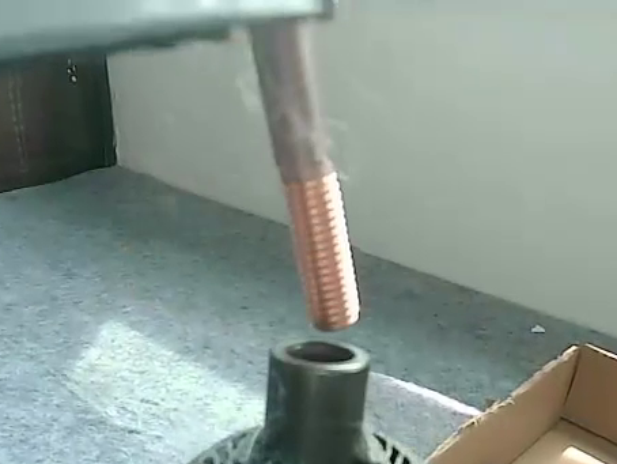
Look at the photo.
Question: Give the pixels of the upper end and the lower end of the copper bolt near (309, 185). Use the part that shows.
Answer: (274, 21) and (341, 329)

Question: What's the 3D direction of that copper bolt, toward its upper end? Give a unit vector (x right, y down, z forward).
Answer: (-0.21, -0.96, -0.20)

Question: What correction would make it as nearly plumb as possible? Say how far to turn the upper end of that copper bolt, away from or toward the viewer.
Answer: Turn it toward the viewer by 9 degrees.

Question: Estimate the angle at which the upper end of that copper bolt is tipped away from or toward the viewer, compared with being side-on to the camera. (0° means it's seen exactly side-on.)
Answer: Toward by 8 degrees.

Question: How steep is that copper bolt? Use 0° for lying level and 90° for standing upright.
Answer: 73 degrees.

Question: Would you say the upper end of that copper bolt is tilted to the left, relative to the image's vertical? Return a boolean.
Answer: True

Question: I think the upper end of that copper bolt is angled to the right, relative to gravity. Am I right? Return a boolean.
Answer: False

